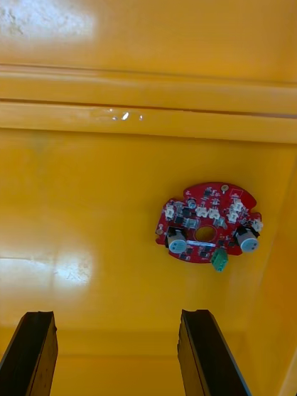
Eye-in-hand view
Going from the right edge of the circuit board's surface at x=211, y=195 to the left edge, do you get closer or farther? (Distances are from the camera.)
Closer.
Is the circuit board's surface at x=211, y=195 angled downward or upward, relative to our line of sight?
Down.
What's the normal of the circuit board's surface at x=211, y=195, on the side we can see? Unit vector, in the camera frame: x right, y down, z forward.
(0.09, 0.52, -0.85)
